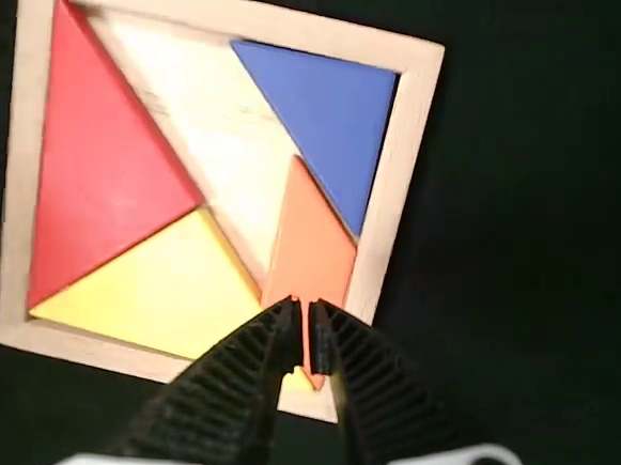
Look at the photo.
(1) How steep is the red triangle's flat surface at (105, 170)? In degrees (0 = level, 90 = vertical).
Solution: 1°
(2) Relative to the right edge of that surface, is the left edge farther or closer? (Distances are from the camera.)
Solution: farther
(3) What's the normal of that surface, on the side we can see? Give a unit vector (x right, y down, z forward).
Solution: [-0.10, 0.19, -0.98]
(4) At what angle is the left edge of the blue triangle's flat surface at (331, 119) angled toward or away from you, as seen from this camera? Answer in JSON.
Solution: {"direction": "away", "degrees": 3}
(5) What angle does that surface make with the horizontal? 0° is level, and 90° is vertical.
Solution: 3°
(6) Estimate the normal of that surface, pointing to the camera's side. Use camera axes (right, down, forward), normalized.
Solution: [-0.10, 0.14, -0.99]
